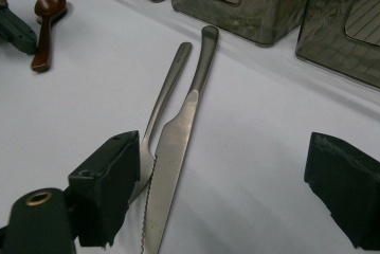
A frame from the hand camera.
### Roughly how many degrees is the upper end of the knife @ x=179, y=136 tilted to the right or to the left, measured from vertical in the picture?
Right by 18°

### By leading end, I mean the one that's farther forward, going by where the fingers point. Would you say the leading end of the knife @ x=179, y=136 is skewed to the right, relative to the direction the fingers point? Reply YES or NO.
YES

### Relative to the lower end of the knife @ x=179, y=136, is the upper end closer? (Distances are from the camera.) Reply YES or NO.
NO

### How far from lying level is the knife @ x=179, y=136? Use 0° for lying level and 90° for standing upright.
1°

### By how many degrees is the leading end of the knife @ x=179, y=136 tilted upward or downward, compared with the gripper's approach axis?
Up by 35°

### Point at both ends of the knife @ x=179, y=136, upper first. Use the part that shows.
x=215, y=27 and x=140, y=252

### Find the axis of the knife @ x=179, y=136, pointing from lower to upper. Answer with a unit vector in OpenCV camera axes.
(0.24, -0.78, 0.58)

